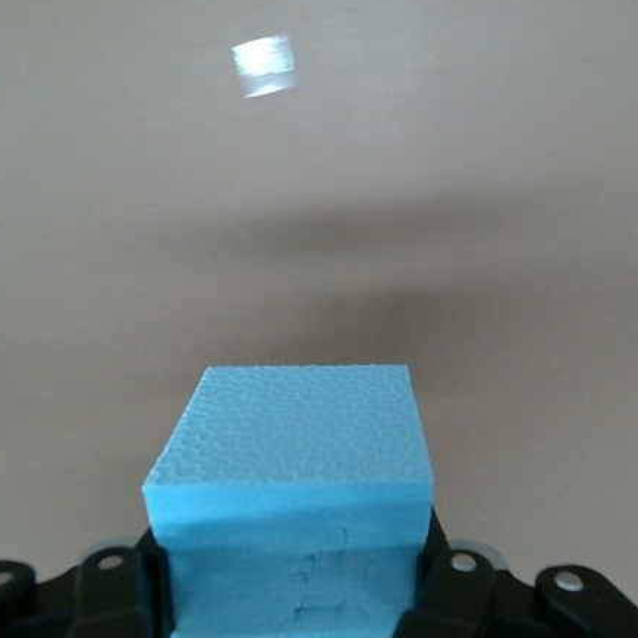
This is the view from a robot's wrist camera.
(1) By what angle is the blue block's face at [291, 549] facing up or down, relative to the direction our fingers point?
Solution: 13 degrees down
